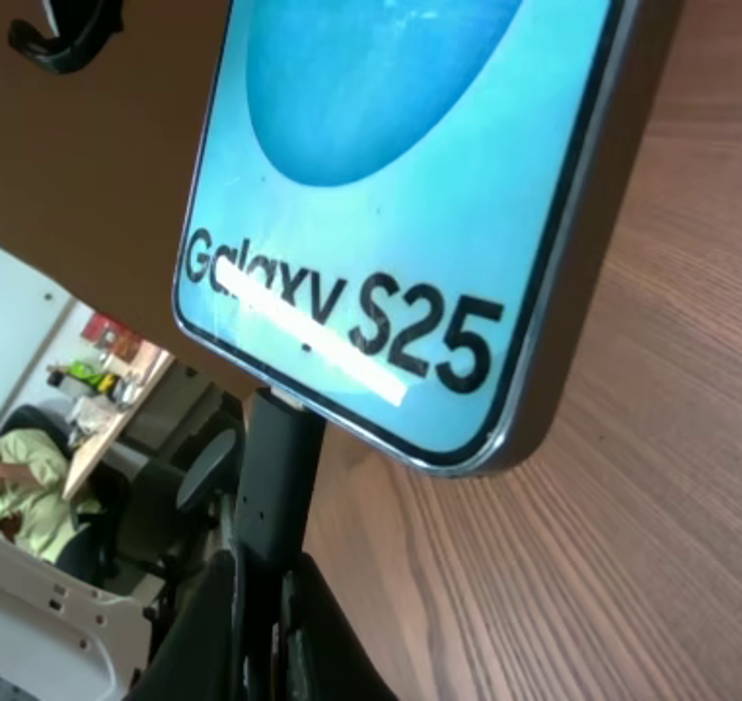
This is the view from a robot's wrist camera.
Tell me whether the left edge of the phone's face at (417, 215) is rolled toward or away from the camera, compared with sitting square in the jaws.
Away.
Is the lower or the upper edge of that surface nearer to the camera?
Lower.
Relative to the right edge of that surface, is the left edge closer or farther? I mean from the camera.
Farther.
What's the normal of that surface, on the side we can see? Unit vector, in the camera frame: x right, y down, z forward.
[-0.70, -0.08, -0.71]
